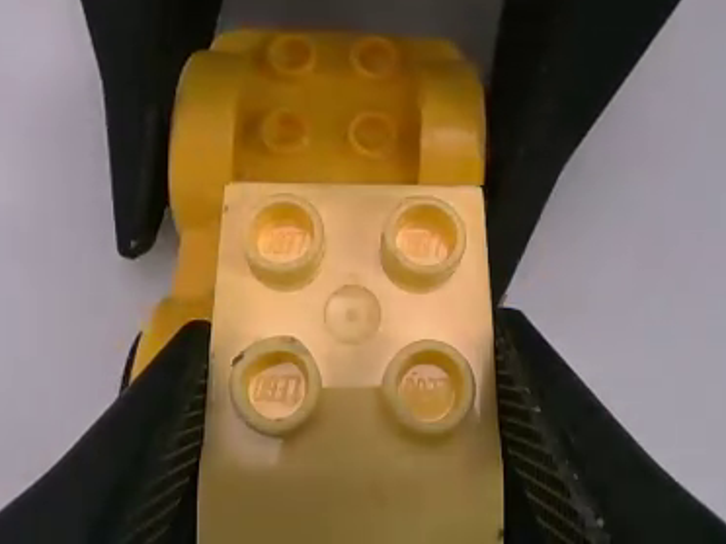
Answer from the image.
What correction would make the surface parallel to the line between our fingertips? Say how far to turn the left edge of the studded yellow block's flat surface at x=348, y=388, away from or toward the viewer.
Turn it away from the viewer by 1 degree.
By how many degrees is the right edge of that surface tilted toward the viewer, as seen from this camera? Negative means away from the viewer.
0
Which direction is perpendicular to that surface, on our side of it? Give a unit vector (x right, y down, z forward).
x=0.02, y=-0.22, z=-0.97
